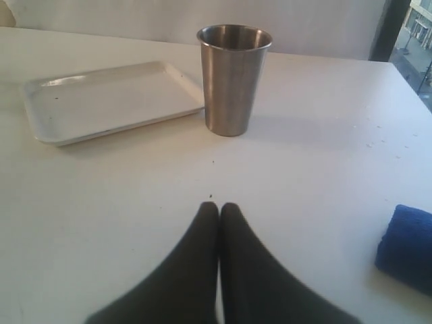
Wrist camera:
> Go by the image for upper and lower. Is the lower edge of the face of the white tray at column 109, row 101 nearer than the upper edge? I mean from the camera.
yep
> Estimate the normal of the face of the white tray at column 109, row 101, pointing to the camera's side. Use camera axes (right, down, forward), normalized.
x=0.05, y=-0.78, z=-0.63
